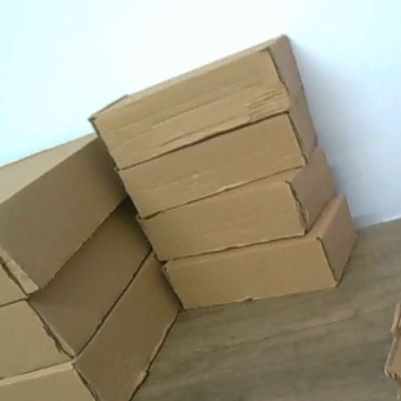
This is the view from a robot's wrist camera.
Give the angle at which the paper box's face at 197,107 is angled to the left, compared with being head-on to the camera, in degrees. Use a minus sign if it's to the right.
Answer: 20
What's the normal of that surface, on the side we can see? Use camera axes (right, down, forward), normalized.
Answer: [-0.33, 0.26, -0.90]
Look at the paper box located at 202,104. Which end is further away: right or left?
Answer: Left
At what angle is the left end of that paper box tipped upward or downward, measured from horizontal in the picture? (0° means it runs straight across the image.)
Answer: Down by 21 degrees
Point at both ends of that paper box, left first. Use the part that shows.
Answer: 102,142 and 298,68
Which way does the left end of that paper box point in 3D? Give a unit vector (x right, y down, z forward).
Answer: [-0.86, 0.30, 0.41]
